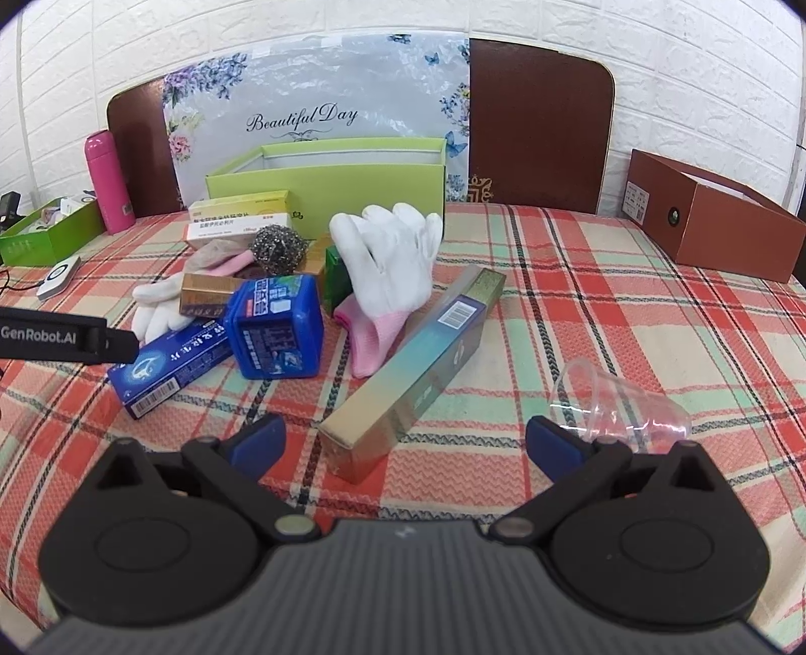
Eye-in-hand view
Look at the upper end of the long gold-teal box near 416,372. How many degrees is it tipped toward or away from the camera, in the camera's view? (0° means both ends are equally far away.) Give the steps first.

Ends: upper 496,269; lower 333,473
Axis, lower to upper (right, down, forward): [0.51, -0.54, 0.67]
Result: 44° away from the camera

